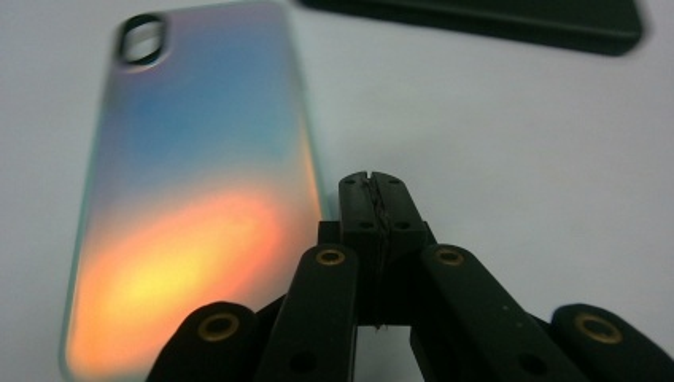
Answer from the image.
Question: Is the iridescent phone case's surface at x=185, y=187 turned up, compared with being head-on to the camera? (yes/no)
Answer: yes

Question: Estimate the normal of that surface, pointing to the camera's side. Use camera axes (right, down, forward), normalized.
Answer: x=0.02, y=-0.47, z=-0.88

